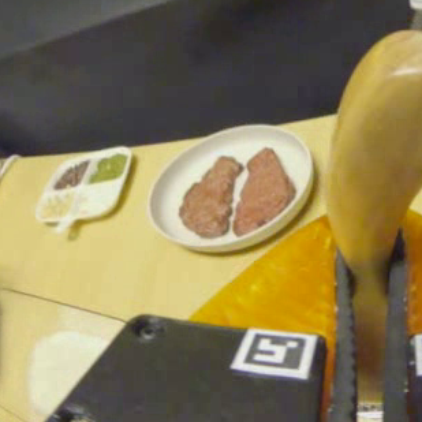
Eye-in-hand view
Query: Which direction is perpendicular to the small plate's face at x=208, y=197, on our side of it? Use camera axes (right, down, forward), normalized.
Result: x=-0.47, y=-0.60, z=-0.65
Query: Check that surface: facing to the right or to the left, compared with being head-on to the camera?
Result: left
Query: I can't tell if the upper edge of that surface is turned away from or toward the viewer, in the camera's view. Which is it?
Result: away
